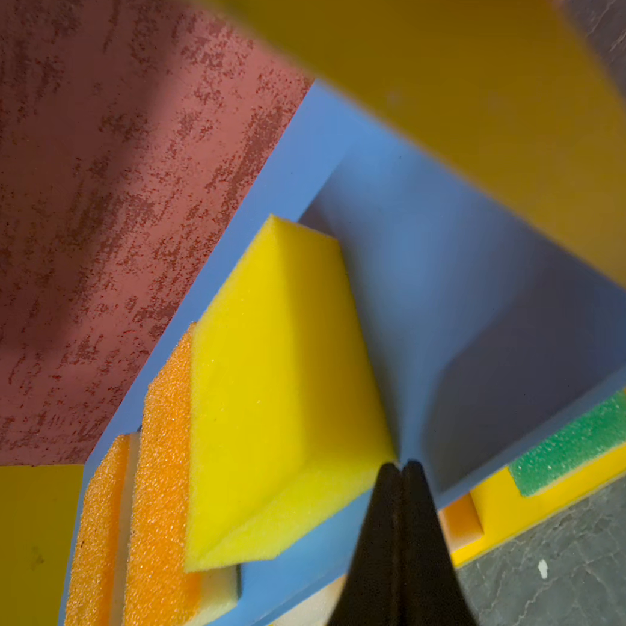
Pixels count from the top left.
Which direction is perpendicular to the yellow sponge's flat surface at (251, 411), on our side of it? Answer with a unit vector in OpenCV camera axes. (-0.82, -0.20, -0.54)
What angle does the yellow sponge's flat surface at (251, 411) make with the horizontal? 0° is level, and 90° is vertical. 2°
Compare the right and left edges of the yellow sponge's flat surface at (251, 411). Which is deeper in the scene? the left edge
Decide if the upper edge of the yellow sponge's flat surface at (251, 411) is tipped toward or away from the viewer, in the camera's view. away from the viewer
